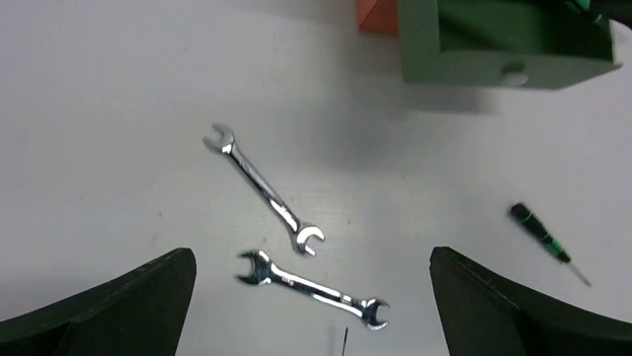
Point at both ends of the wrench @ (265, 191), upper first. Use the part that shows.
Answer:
(210, 126) and (318, 252)
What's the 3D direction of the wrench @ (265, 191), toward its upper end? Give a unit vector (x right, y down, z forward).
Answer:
[-0.65, -0.76, -0.01]
